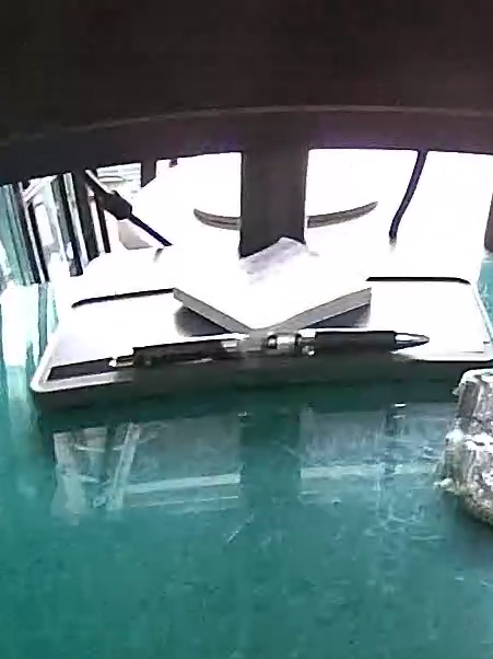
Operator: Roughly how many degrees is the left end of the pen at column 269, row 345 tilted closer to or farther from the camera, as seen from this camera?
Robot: farther by 4 deg
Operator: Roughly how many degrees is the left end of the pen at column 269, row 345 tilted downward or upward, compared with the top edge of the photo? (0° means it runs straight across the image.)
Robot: down by 4 deg
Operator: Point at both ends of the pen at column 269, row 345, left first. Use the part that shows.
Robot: column 110, row 361 and column 429, row 340
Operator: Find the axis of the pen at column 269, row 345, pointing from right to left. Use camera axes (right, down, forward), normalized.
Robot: x=-1.00, y=0.03, z=0.09
